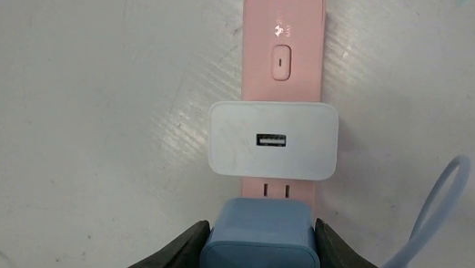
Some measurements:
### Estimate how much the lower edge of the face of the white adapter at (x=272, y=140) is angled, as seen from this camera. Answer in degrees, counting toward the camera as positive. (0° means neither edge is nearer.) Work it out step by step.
Normal (right, down, forward): x=-0.25, y=0.06, z=-0.97
Result: -4

